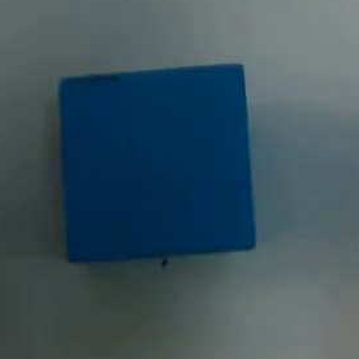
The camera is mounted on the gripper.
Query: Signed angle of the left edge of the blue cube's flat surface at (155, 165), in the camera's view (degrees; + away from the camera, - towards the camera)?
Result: -1
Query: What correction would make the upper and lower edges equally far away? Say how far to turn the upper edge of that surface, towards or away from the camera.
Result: Turn it towards the camera by 8 deg
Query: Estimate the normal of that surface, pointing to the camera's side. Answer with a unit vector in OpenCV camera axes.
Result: x=0.05, y=-0.12, z=-0.99
